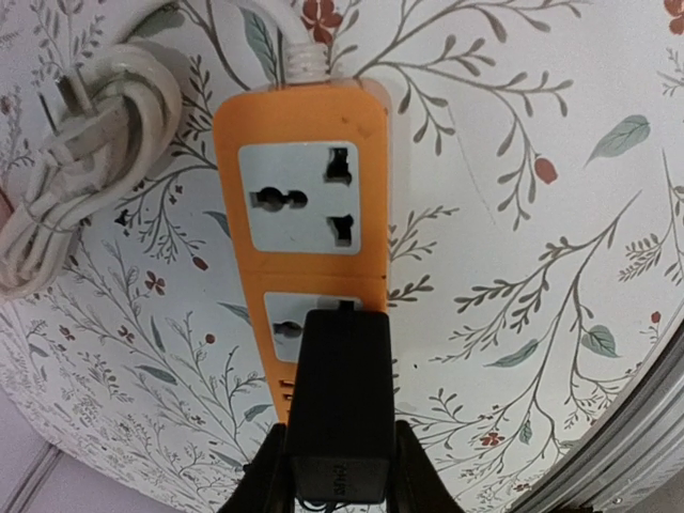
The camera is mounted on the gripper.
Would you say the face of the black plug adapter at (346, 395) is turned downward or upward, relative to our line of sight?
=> upward
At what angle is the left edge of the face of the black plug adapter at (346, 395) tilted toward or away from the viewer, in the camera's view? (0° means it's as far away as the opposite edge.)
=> 0 deg
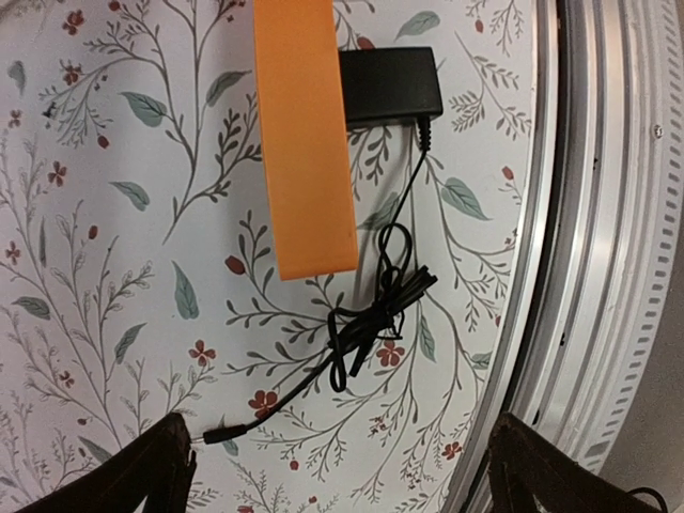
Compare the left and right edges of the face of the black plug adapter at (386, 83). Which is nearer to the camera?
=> the left edge
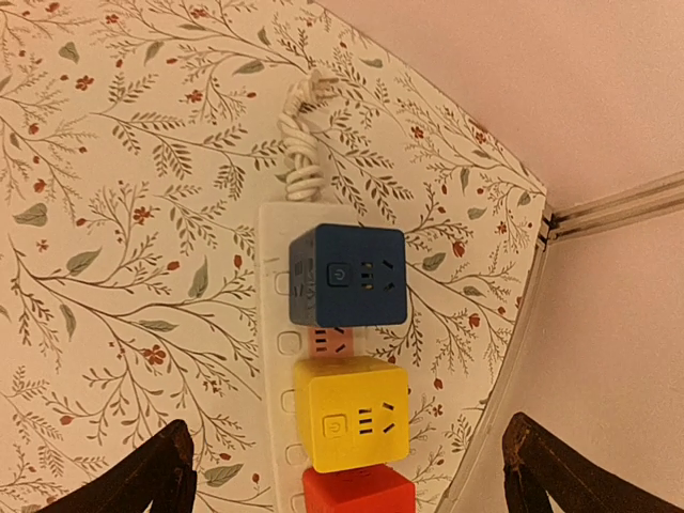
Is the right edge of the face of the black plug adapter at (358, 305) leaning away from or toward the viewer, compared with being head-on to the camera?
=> away from the viewer
